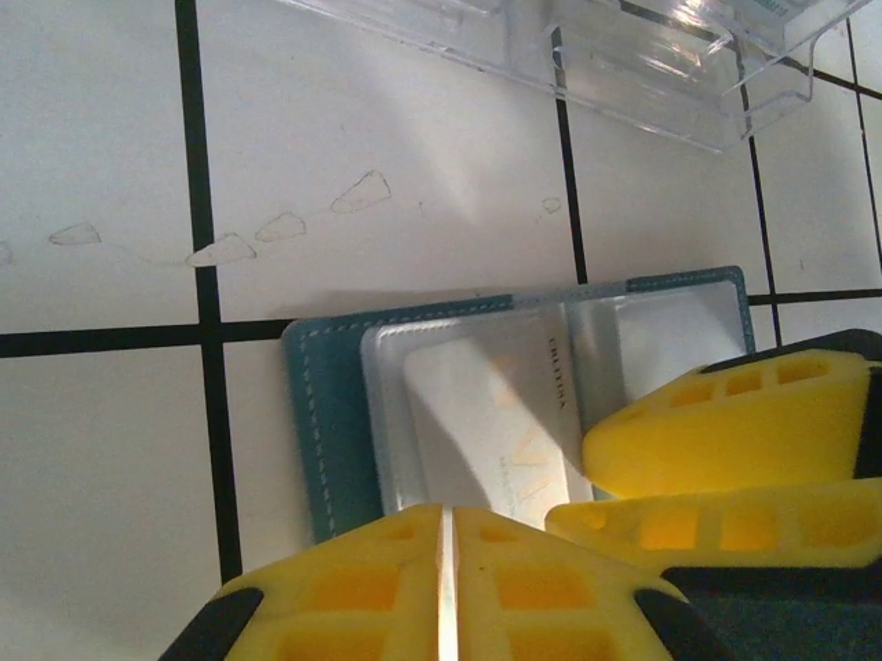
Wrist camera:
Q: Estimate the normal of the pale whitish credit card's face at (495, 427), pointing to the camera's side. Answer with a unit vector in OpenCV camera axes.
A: (0.49, -0.12, -0.86)
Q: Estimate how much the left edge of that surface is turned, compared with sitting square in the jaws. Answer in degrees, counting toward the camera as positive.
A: 30
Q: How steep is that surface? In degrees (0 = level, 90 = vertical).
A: 2°
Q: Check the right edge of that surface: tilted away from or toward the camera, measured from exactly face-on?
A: Away
